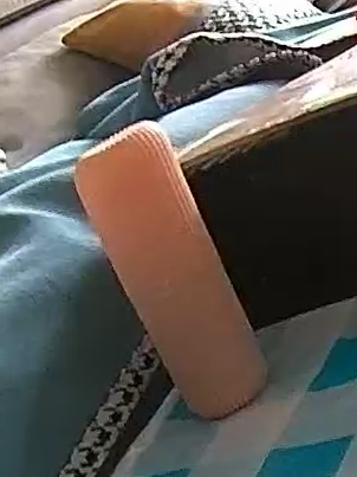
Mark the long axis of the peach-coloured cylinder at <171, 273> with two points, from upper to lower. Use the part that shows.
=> <109, 138> and <239, 408>
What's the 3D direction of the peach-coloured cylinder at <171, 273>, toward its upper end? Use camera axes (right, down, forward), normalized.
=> x=-0.45, y=-0.87, z=-0.23
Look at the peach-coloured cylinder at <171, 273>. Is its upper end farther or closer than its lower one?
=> Closer
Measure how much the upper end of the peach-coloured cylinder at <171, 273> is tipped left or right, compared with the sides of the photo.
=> 26 degrees left
